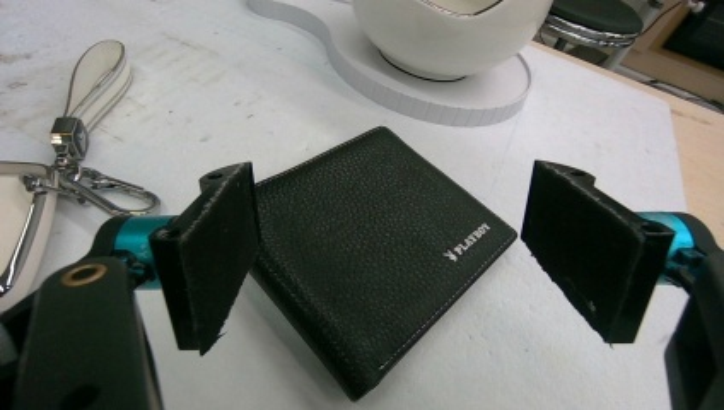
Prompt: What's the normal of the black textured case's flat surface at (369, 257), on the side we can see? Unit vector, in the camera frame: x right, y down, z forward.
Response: x=0.18, y=-0.65, z=-0.74

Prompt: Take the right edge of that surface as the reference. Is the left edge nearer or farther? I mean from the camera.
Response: nearer

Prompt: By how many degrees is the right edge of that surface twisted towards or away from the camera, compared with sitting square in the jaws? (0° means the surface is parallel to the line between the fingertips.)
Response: away by 10 degrees

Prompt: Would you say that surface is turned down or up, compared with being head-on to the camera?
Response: up

